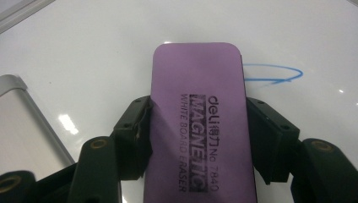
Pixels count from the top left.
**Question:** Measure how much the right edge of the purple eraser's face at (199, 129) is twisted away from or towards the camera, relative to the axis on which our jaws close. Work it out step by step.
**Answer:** Normal (right, down, forward): [-0.06, -0.28, -0.96]
Line between the fingertips: [1.00, 0.01, 0.01]
Result: 4 deg towards the camera

